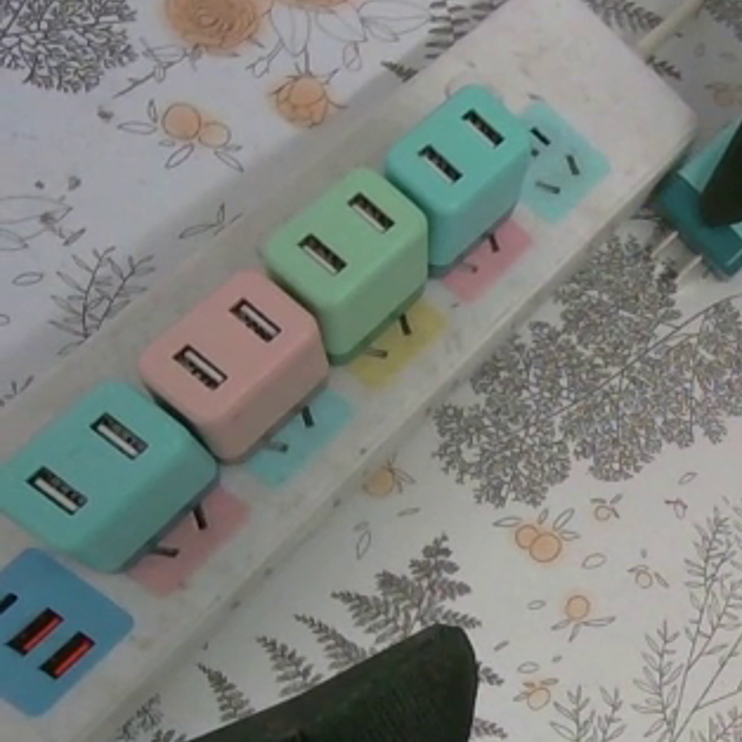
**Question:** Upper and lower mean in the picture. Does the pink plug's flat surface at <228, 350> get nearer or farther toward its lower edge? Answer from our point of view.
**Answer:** Nearer.

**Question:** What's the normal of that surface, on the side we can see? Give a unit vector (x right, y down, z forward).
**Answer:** x=-0.01, y=-0.32, z=-0.95

